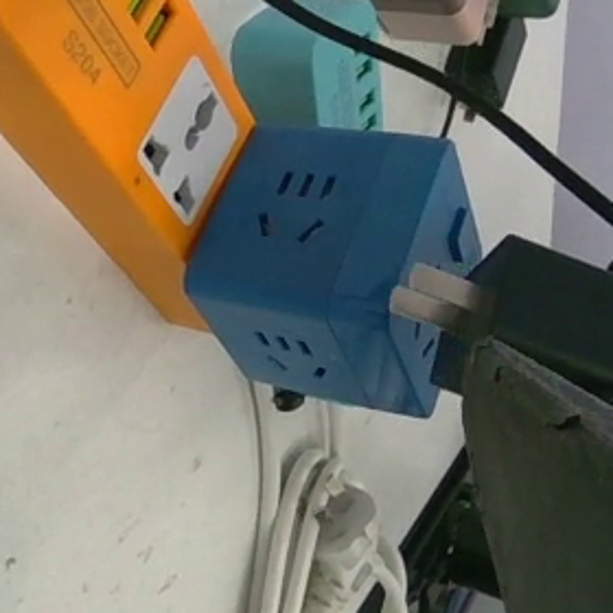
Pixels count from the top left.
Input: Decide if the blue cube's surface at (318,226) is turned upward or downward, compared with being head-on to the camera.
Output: Upward
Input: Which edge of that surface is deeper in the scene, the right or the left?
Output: The left edge
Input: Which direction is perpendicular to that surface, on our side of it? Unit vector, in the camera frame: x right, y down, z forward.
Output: [-0.29, -0.43, -0.85]
